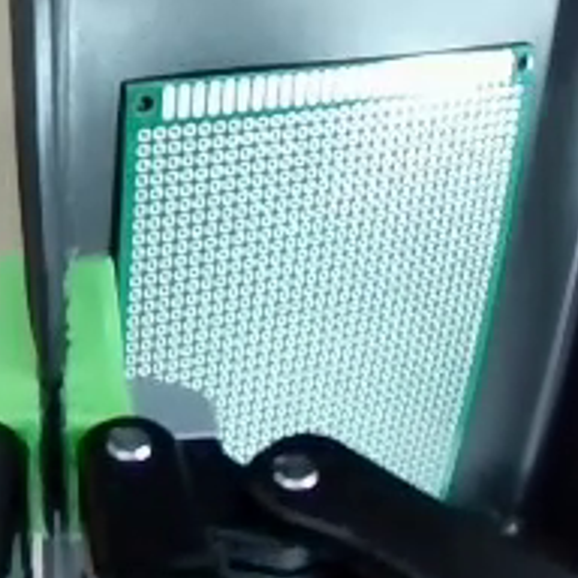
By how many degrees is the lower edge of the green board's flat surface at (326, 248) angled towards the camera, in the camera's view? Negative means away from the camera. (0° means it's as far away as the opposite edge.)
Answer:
-31
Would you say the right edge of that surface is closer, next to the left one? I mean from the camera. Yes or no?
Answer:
No.
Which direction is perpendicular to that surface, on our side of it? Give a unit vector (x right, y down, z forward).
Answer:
x=0.41, y=0.49, z=-0.77
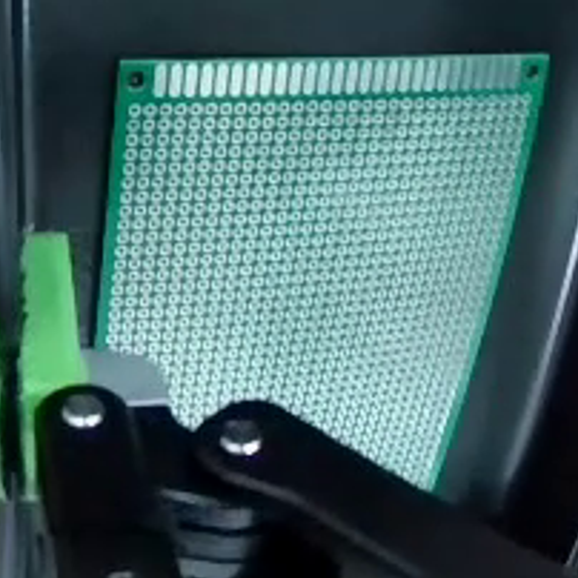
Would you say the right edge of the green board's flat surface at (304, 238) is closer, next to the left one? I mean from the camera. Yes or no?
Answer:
No.
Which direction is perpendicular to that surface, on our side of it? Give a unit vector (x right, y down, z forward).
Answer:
x=0.32, y=0.54, z=-0.78
